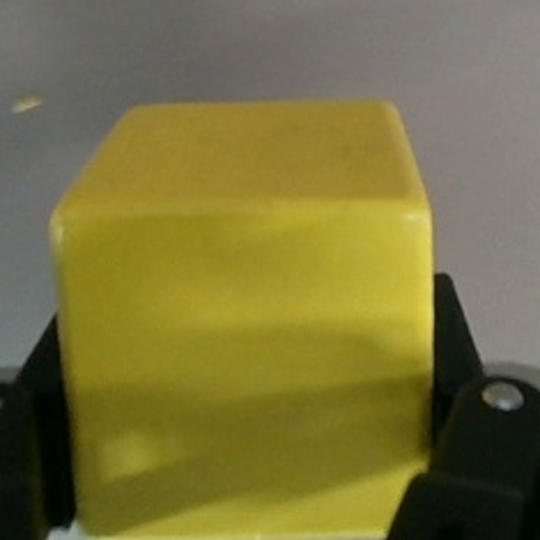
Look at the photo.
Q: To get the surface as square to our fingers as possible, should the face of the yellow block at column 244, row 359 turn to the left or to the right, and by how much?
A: 0°.
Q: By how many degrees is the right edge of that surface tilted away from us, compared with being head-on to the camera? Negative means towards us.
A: -5
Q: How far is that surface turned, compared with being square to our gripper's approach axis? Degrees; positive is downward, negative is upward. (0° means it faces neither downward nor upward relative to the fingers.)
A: 1
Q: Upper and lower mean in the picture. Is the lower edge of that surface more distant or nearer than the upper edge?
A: More distant.
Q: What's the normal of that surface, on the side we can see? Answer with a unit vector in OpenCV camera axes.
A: x=-0.04, y=0.42, z=-0.90
